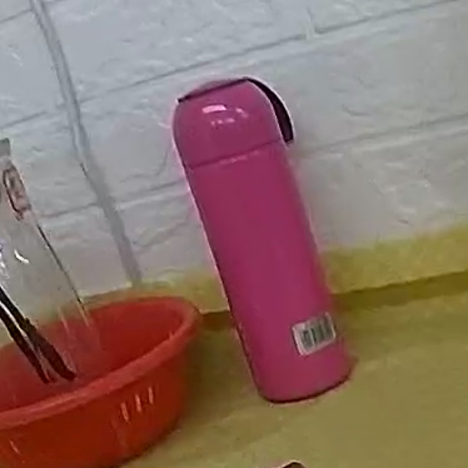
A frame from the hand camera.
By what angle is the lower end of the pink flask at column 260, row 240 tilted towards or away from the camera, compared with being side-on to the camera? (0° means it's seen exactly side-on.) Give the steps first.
Ends: lower column 299, row 399; upper column 218, row 81
Axis, upper to lower (right, down, forward): [0.25, 0.95, 0.16]
Result: Away by 11°.

